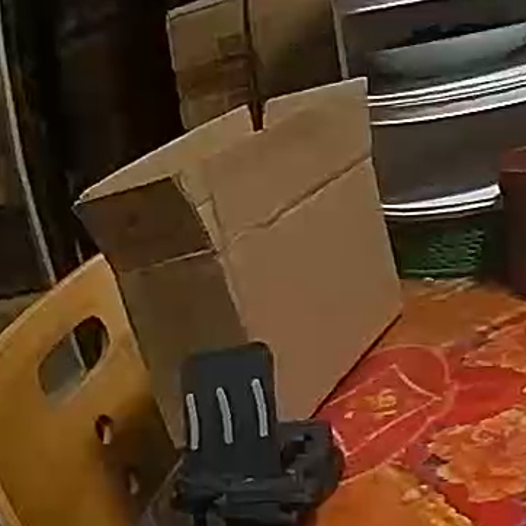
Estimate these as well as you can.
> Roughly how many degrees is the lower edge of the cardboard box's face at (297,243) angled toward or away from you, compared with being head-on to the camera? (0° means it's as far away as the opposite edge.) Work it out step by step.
Normal (right, down, forward): [0.79, -0.05, -0.61]
Result: 6° toward.
